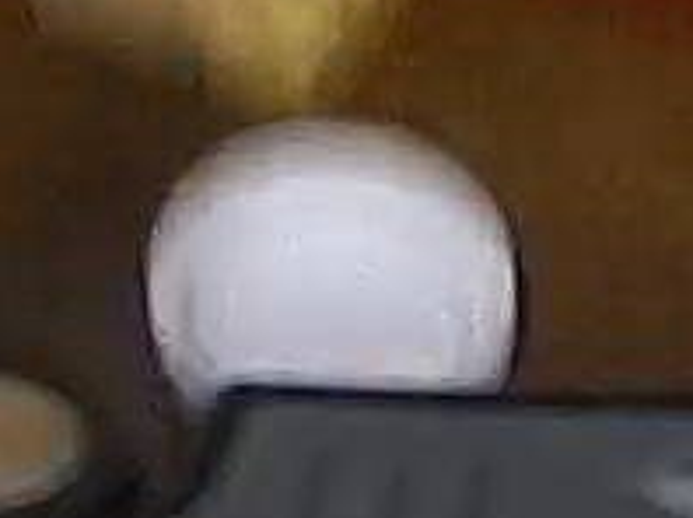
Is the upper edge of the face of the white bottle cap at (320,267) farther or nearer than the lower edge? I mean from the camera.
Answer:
farther
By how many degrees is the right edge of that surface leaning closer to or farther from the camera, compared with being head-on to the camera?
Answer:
closer by 5°
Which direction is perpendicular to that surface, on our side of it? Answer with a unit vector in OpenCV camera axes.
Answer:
(-0.06, -0.53, -0.84)
